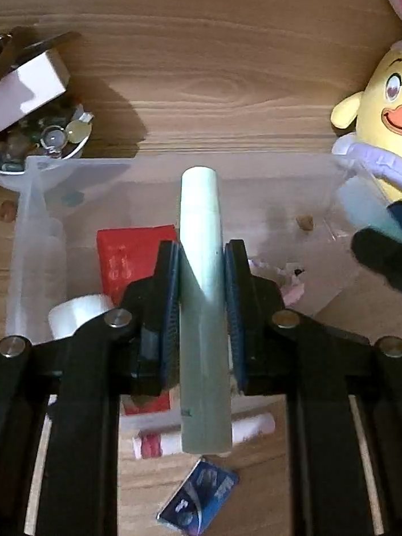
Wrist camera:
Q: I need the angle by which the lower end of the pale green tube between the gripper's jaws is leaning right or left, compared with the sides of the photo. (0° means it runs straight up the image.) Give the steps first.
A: Ends: lower x=209, y=455; upper x=198, y=166
Result: Right by 2°
